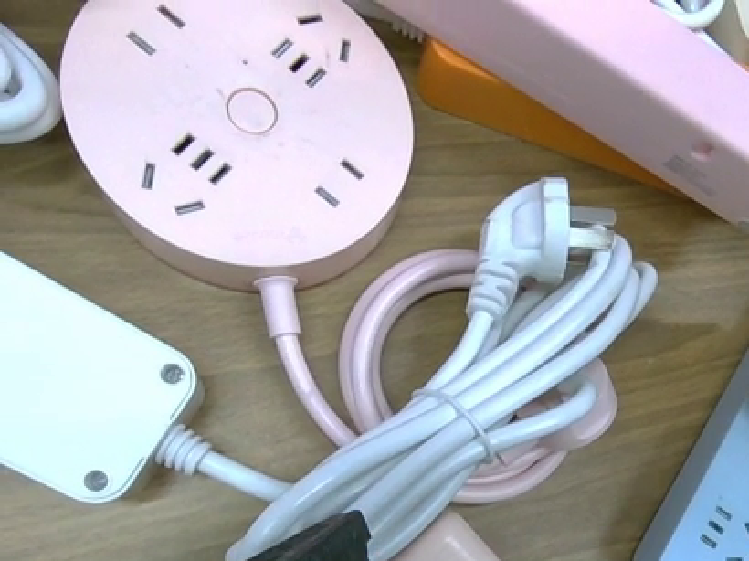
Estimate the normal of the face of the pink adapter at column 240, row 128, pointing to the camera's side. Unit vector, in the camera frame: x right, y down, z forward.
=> (0.12, -0.26, -0.96)
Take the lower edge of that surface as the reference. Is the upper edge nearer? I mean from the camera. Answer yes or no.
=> No.
